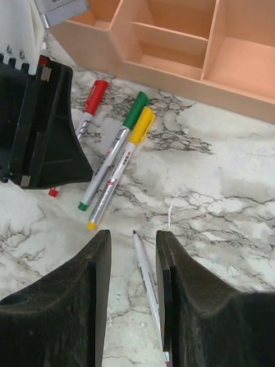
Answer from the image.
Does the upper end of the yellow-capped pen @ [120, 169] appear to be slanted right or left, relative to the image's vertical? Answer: Right
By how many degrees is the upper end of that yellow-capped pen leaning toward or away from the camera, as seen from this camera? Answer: 5° away from the camera
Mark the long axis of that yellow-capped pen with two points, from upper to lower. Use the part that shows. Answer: [151, 108] and [89, 229]
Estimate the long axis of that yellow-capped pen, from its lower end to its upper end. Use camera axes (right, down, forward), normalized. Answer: [0.46, -0.89, 0.07]
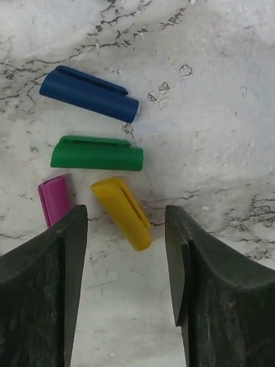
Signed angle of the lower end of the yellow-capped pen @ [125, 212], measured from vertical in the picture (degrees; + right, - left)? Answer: 34
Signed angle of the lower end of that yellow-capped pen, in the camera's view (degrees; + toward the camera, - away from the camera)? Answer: -23
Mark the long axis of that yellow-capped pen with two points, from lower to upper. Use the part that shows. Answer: [148, 246] and [102, 178]
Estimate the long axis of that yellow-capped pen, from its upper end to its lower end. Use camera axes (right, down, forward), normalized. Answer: [0.51, 0.79, 0.33]
